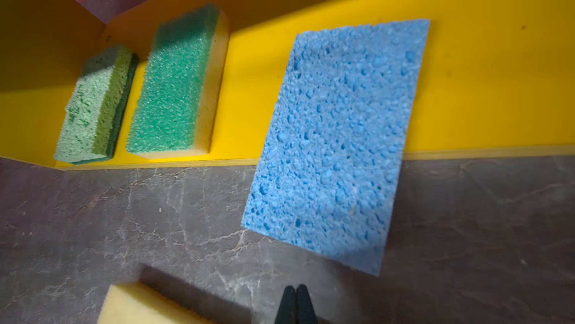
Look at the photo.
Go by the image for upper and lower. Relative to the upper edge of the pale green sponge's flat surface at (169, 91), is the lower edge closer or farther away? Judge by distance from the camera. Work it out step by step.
Normal (right, down, forward): [-0.39, -0.29, -0.87]
Result: closer
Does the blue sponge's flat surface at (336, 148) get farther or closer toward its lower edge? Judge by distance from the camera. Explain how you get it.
Normal (right, down, forward): [-0.40, -0.28, -0.87]
Result: closer
